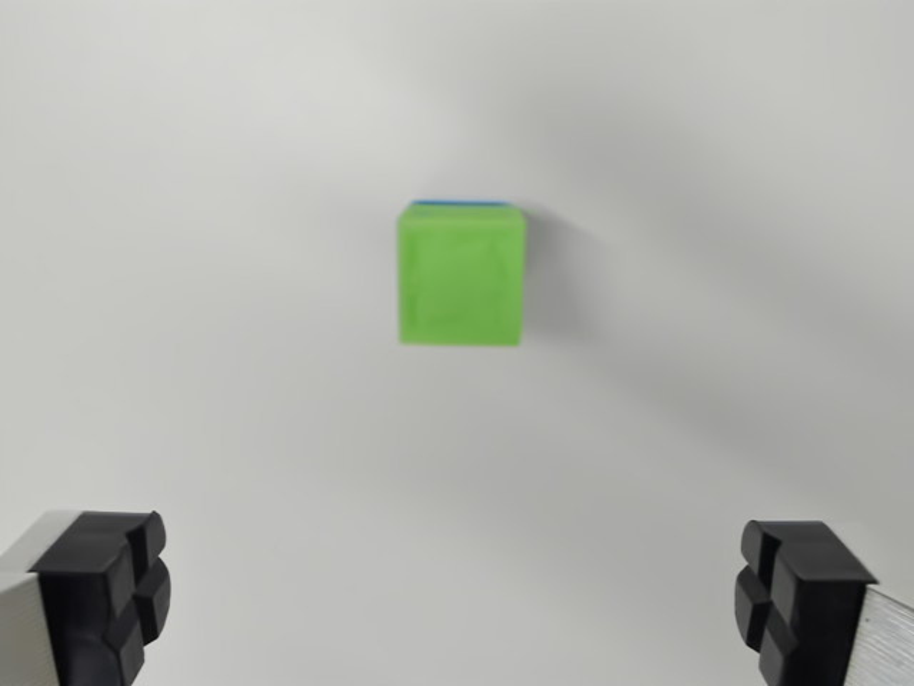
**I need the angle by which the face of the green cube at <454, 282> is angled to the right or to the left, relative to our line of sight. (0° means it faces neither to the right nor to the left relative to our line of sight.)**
To the right by 1°.

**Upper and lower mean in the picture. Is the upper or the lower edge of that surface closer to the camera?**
The upper edge.

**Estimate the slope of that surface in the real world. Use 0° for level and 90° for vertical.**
2°.

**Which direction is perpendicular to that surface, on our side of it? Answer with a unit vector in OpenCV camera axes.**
x=0.03, y=0.26, z=-0.96

